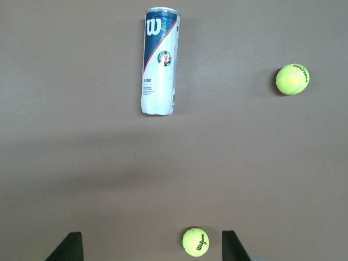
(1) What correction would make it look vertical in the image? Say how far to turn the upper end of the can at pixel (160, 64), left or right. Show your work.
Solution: Ends: upper (163, 7); lower (157, 115)
Result: Turn it 3° left
